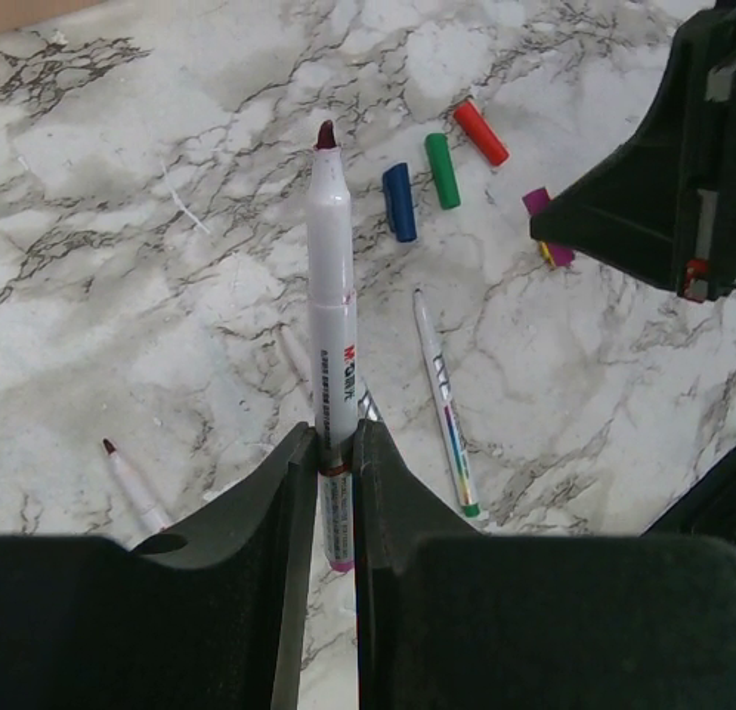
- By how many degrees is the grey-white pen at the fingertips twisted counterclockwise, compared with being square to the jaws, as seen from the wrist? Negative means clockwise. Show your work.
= Ends: upper x=324, y=120; lower x=340, y=571
Axis, lower to upper (right, down, forward): x=0.01, y=-0.82, z=-0.58
Fingers: x=-0.01, y=-0.76, z=0.65
Result: 0
